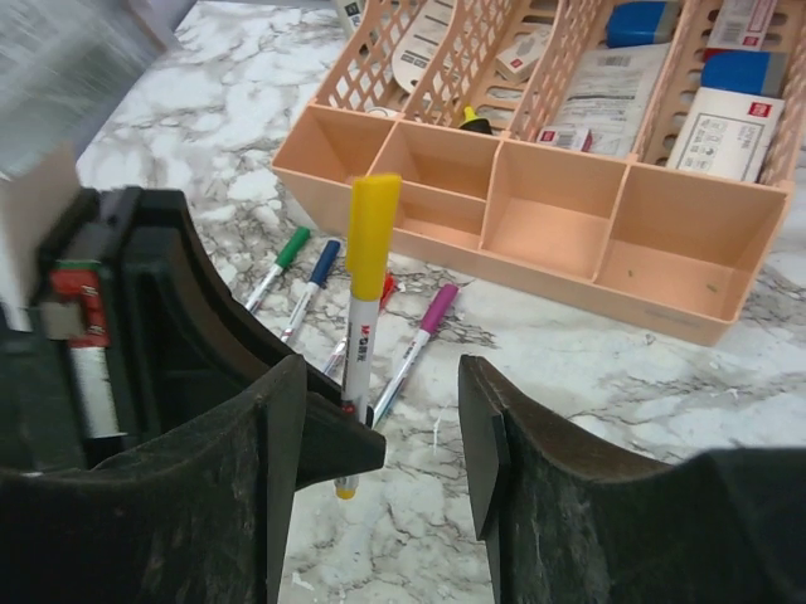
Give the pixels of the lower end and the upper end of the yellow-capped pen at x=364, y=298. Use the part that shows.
x=353, y=424 and x=375, y=172
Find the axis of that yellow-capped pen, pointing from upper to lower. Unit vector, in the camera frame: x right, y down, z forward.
[-0.11, 0.87, 0.47]
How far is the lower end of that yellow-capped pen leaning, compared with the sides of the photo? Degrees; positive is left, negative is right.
5
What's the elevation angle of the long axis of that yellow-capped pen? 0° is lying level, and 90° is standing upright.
47 degrees
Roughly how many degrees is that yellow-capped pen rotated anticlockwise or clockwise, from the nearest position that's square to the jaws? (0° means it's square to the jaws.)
7 degrees clockwise
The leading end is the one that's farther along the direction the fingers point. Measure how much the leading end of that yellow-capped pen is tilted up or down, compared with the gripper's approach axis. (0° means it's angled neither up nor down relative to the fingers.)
68 degrees up
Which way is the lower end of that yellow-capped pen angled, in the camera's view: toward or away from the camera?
away
